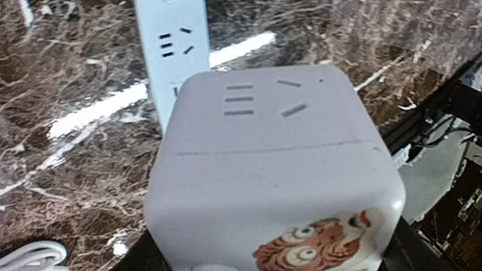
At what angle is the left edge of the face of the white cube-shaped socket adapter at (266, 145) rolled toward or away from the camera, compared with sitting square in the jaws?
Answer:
away by 1°
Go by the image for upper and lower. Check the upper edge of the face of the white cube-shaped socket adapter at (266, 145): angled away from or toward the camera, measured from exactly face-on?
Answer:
away
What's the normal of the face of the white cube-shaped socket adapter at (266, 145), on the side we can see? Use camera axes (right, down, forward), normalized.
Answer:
(-0.10, -0.76, -0.64)
